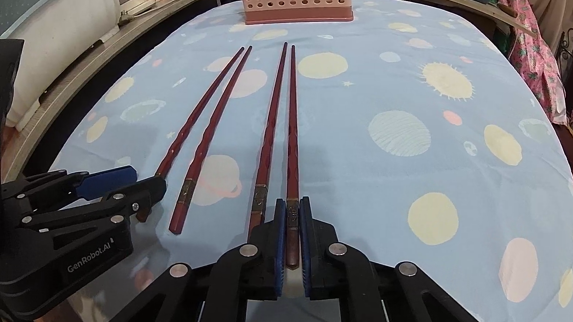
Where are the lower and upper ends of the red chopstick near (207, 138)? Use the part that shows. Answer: (174, 233) and (251, 46)
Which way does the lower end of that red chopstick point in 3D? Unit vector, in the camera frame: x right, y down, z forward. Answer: x=-0.10, y=0.81, z=-0.58
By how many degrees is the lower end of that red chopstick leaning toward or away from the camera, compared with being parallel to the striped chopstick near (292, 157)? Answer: 3 degrees away from the camera
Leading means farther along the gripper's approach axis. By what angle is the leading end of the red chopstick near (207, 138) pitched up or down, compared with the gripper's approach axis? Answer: 37 degrees up
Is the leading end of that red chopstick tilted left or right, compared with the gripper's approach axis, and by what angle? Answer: 6 degrees right
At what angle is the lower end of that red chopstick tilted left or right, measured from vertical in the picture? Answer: 22 degrees left
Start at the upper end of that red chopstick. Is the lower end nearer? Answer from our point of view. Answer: Yes
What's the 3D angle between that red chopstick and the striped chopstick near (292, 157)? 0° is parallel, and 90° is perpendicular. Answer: 5 degrees
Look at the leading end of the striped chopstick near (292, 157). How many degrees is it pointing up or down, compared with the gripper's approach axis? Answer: 35 degrees up
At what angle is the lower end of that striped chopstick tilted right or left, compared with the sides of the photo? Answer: 0 degrees
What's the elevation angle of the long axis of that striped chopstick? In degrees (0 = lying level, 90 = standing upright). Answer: 1 degree
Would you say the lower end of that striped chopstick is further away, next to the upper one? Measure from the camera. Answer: No
